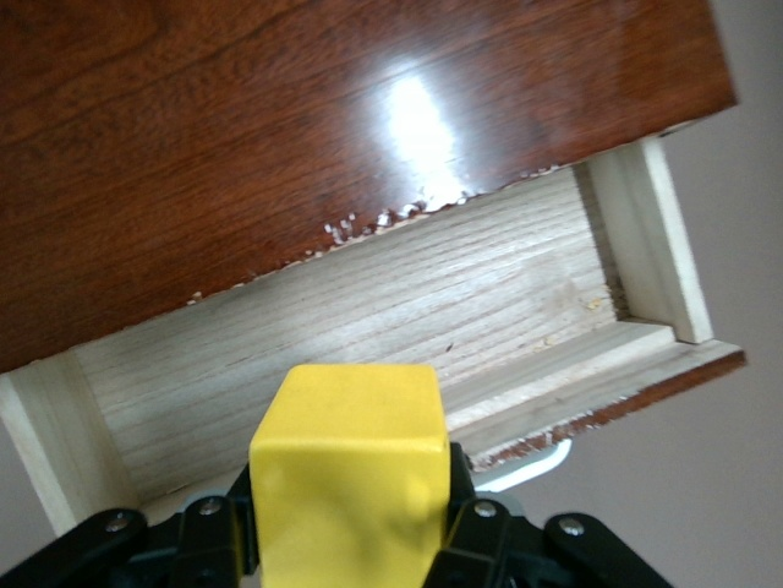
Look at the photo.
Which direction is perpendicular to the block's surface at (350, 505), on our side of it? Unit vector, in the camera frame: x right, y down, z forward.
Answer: x=0.00, y=0.20, z=-0.98
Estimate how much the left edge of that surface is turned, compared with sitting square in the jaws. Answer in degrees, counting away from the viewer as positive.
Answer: 0
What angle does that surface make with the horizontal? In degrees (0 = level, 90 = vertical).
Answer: 10 degrees.
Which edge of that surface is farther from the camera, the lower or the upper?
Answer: Lower.
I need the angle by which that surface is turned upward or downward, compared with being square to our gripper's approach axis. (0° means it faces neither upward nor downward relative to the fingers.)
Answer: 5 degrees down.
